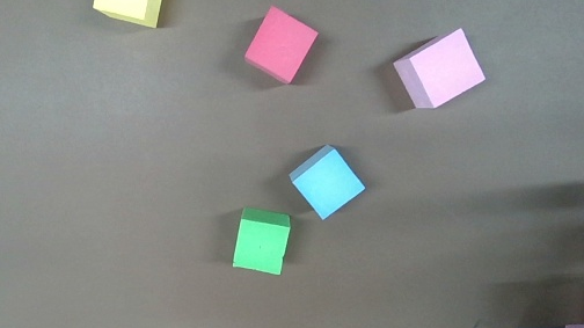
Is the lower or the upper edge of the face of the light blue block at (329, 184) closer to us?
Upper

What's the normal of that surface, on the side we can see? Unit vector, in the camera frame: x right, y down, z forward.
x=0.05, y=0.12, z=-0.99

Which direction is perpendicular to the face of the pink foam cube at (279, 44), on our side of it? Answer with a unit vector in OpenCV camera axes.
x=0.08, y=0.12, z=-0.99

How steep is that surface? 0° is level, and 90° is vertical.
1 degree

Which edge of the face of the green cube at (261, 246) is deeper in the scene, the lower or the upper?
Lower

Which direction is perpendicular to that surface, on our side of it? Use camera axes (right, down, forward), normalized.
x=0.04, y=0.13, z=-0.99

